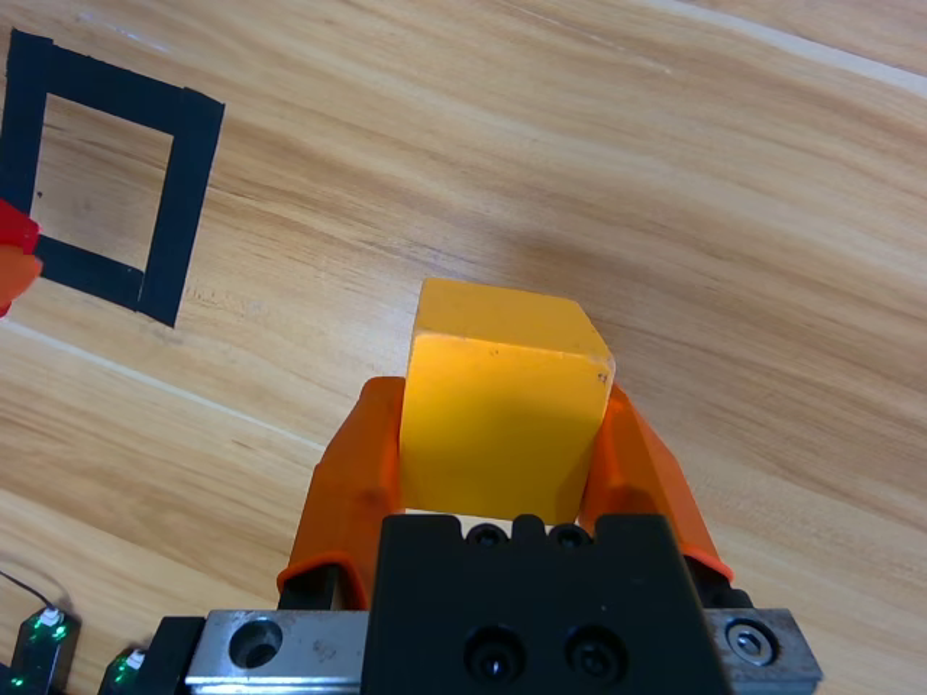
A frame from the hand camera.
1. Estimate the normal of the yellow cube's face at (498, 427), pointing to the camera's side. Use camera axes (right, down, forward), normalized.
[-0.02, 0.34, -0.94]
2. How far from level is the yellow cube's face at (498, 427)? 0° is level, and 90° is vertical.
12 deg
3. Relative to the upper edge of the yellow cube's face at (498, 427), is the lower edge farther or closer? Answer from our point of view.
Farther
